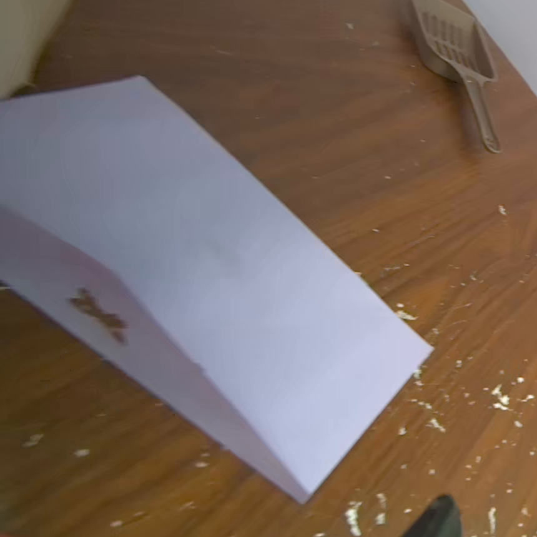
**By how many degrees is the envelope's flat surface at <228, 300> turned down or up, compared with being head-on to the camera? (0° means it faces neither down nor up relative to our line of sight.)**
26 degrees up.

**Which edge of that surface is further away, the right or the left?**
Right.

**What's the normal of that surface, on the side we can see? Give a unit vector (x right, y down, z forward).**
x=0.22, y=-0.47, z=-0.85

